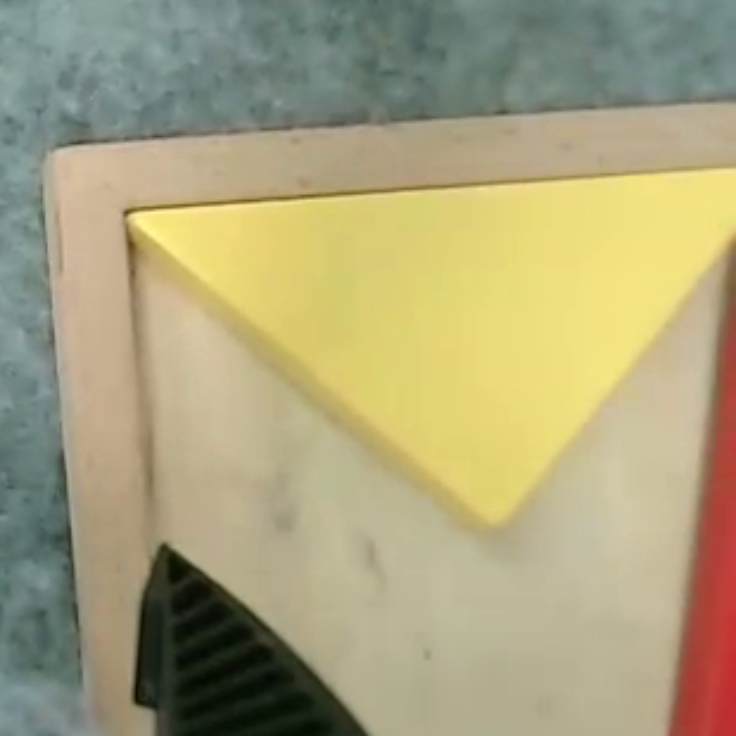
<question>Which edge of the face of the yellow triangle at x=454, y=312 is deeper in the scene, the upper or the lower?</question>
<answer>The upper edge</answer>
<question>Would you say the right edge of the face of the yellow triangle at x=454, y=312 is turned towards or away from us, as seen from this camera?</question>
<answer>Away</answer>
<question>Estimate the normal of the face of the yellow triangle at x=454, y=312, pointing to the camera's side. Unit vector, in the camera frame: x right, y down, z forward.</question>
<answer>x=0.36, y=-0.14, z=-0.92</answer>
